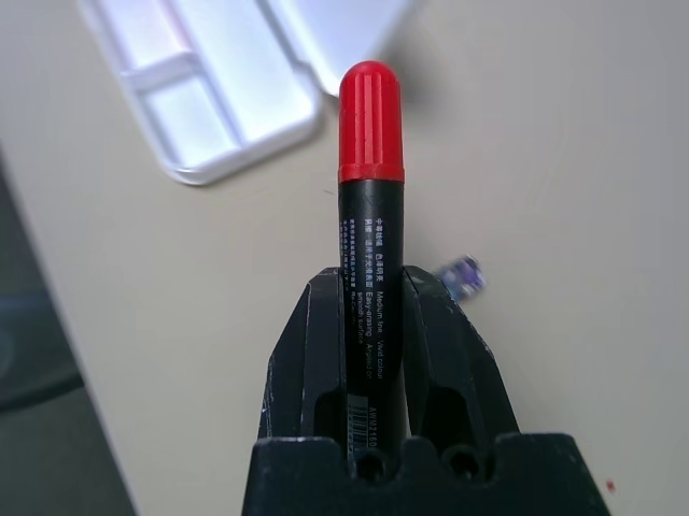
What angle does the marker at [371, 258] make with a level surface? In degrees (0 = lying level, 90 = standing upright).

7°.

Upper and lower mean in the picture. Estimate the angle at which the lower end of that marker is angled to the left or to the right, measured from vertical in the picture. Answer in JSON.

{"direction": "right", "degrees": 1}

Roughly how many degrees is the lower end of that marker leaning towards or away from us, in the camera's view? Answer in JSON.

{"direction": "towards", "degrees": 3}

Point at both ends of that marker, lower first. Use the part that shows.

[374, 456] and [367, 61]

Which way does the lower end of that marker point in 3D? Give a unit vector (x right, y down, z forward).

[0.01, 1.00, -0.04]

